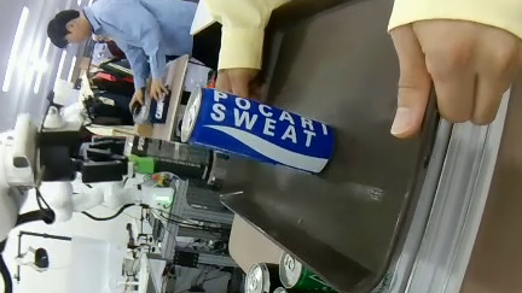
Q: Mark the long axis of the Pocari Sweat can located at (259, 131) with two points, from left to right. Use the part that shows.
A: (185, 109) and (331, 154)
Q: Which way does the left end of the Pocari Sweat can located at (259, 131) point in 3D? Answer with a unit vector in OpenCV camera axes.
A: (-0.90, -0.27, -0.34)
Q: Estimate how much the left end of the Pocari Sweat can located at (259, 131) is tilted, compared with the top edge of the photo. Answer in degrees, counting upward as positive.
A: 17
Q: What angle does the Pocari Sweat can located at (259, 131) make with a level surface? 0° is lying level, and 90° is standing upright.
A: 85 deg.
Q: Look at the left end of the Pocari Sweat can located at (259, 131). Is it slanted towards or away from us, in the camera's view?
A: Towards us.
